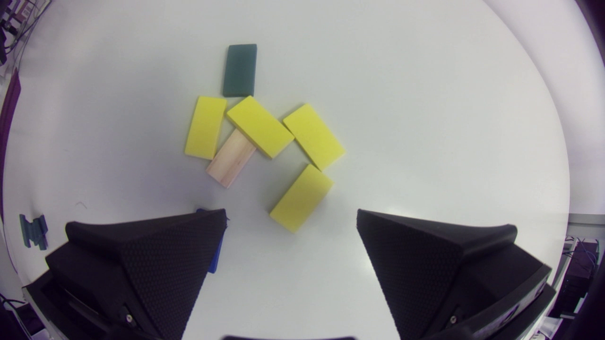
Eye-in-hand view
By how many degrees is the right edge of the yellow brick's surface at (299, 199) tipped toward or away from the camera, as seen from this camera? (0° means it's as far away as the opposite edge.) away by 6 degrees
